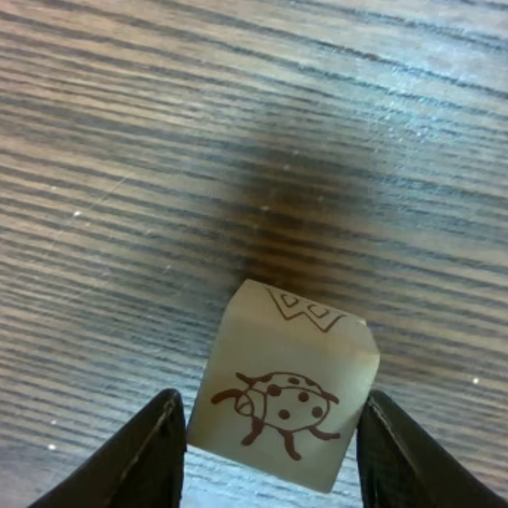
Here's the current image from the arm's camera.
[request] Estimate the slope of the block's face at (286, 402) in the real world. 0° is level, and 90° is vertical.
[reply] 3 degrees
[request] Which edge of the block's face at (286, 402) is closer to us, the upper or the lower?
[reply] upper
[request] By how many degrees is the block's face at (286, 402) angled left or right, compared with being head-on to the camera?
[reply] left by 4 degrees
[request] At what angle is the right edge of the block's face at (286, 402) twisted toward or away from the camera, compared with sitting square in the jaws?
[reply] toward by 5 degrees
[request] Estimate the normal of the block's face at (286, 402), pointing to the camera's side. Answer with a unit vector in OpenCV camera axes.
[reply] [-0.13, 0.09, -0.99]
